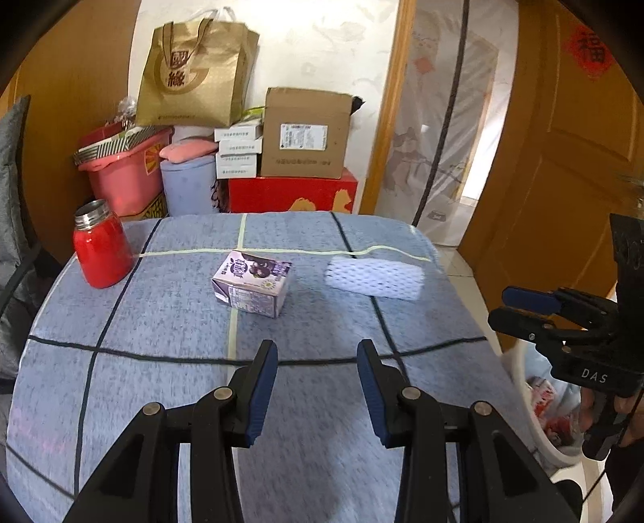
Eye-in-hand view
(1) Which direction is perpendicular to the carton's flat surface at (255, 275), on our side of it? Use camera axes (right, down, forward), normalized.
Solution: [0.11, -0.74, -0.66]
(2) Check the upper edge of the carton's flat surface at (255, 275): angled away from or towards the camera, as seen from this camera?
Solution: Away.
